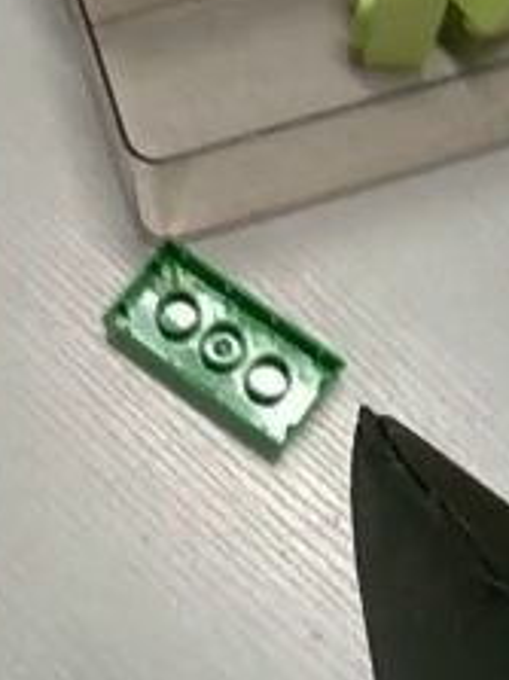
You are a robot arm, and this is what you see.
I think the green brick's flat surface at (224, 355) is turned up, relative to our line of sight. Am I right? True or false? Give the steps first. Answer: Normal (right, down, forward): (0.04, -0.32, -0.95)
Result: True
